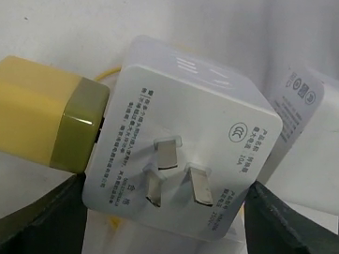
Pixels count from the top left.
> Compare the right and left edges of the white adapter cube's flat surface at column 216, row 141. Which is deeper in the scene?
right
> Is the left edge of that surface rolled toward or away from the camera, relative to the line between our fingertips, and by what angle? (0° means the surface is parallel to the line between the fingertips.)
toward by 7 degrees
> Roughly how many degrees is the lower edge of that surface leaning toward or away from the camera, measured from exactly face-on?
away by 24 degrees
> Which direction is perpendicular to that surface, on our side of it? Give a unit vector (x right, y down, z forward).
(0.08, 0.36, -0.93)
